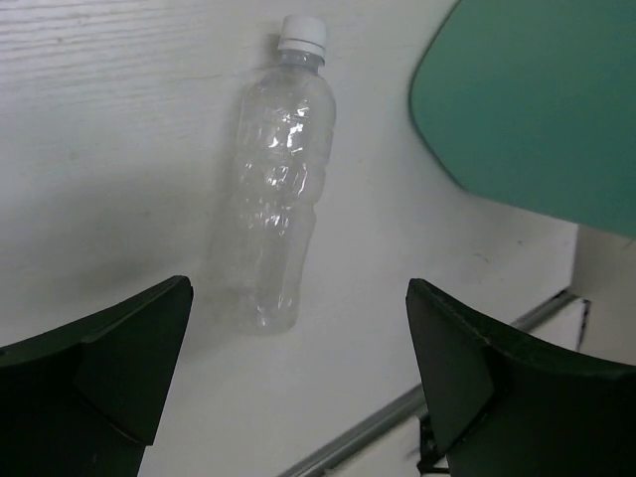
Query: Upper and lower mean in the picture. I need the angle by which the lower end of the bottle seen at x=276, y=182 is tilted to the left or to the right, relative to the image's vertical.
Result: 10 degrees left
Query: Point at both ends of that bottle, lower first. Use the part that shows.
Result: x=249, y=332 and x=306, y=16
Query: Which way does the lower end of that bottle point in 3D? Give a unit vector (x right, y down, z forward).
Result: x=-0.20, y=0.96, z=0.20
